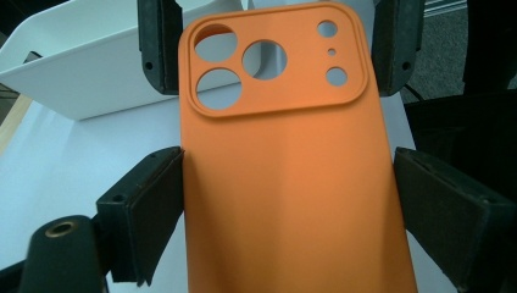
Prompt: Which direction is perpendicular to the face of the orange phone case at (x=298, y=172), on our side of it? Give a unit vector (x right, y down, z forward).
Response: (-0.04, -0.20, -0.98)

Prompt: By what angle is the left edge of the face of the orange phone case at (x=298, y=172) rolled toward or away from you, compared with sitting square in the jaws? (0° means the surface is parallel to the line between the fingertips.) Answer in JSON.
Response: {"direction": "away", "degrees": 2}

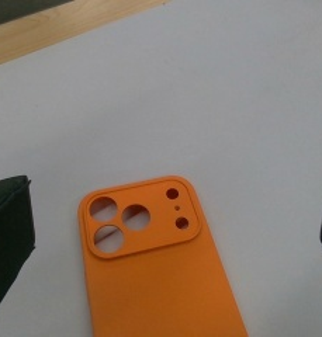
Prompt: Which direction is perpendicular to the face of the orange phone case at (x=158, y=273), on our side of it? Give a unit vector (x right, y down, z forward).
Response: (0.04, -0.51, -0.86)

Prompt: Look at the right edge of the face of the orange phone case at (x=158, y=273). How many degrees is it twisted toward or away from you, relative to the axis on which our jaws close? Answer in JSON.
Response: {"direction": "none", "degrees": 0}

